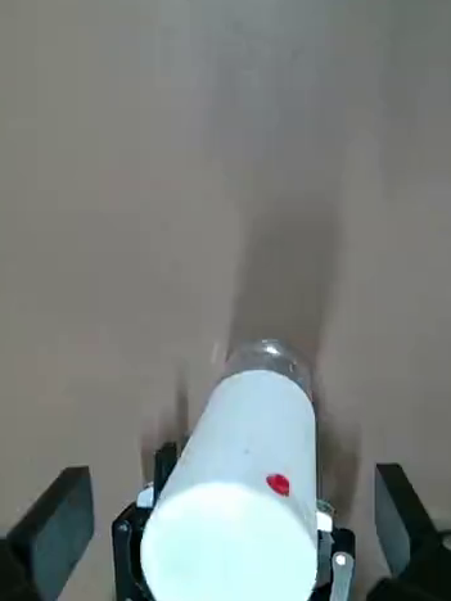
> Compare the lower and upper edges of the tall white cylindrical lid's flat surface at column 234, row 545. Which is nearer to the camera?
The upper edge
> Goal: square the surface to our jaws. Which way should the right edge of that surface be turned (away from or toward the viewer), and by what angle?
Turn it 3 deg away from the viewer
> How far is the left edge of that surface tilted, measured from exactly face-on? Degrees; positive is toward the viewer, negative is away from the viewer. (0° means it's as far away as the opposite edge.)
-8
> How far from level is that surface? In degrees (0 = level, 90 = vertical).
5 deg
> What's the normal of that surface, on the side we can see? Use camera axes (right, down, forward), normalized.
[-0.14, 0.11, -0.98]
